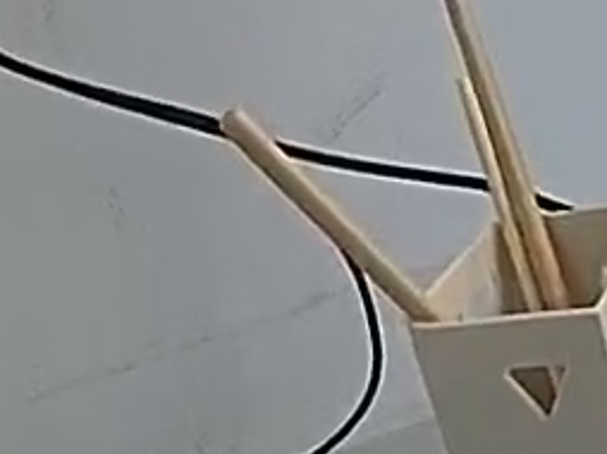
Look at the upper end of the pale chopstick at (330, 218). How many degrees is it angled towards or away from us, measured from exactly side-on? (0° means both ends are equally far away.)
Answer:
Towards by 28°
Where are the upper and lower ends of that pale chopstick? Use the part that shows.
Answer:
(225, 111) and (435, 324)
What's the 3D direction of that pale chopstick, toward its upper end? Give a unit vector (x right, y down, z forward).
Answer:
x=-0.63, y=-0.63, z=-0.45
